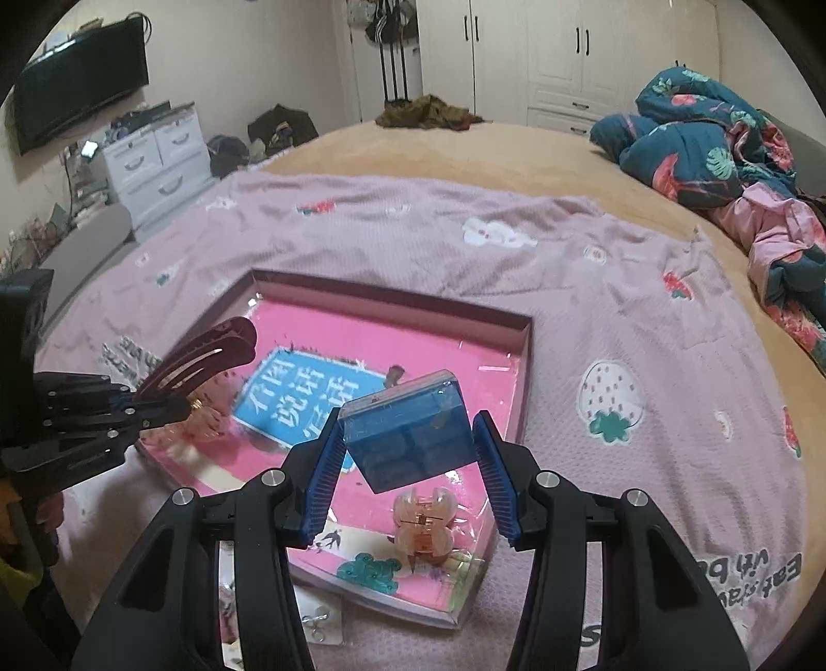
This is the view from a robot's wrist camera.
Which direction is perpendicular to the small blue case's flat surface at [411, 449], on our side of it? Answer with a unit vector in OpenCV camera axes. x=0.12, y=0.25, z=-0.96
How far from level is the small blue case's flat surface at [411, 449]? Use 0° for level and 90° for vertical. 57°
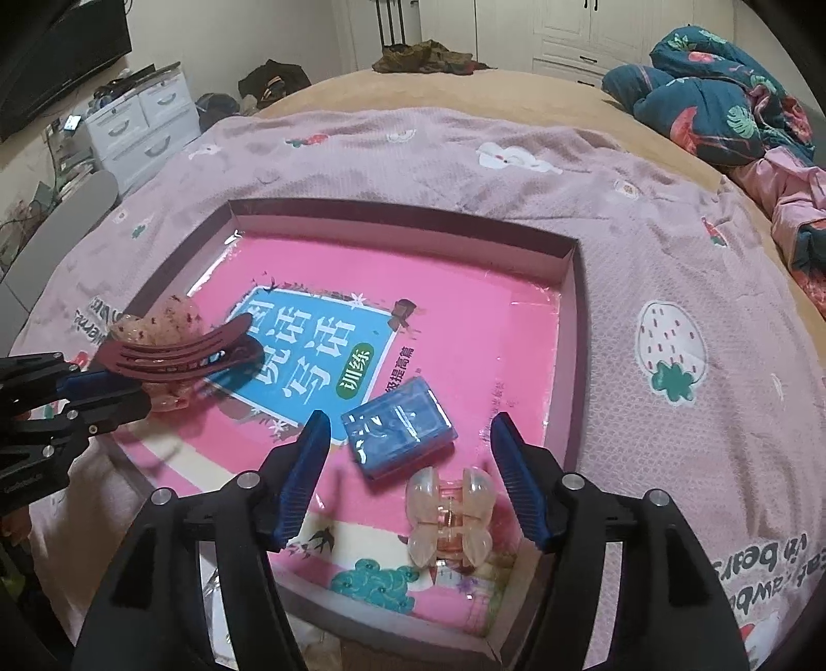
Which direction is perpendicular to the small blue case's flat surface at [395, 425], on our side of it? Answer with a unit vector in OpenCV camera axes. x=-0.12, y=-0.49, z=-0.86
